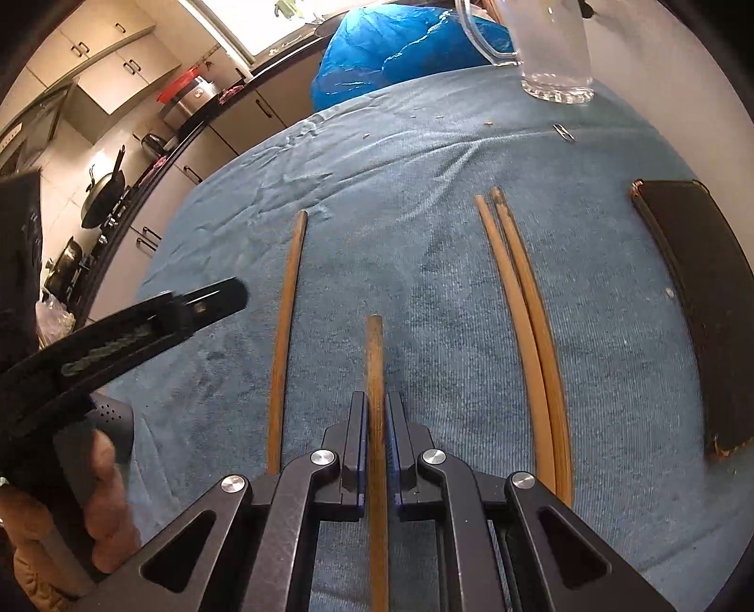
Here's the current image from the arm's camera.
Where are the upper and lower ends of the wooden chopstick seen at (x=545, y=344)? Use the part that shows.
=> (x=492, y=188) and (x=563, y=507)
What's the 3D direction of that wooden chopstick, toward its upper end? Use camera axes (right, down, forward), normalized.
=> x=-0.01, y=-0.87, z=0.50
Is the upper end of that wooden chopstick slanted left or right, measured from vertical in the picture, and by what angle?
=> Left by 13 deg
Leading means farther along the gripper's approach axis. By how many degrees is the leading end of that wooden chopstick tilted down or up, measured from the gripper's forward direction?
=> Up by 49 deg
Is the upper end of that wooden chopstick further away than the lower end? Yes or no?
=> Yes
